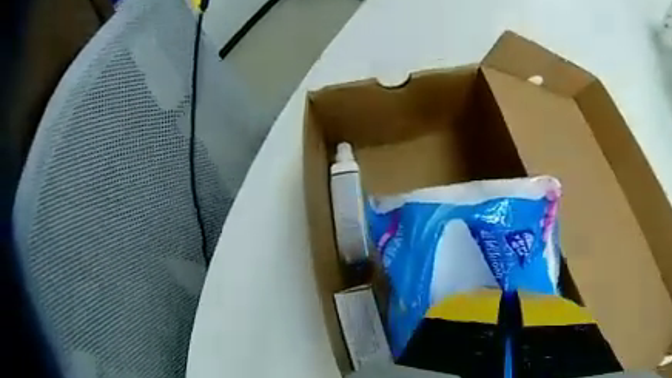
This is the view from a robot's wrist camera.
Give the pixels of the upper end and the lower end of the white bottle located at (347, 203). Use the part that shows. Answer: (343, 142) and (355, 264)
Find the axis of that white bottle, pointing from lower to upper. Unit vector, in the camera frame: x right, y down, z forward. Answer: (-0.05, -0.90, 0.43)
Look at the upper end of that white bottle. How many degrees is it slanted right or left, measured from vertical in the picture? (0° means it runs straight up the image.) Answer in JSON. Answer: {"direction": "left", "degrees": 6}
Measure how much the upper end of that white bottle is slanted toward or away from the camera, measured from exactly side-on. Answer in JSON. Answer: {"direction": "away", "degrees": 24}
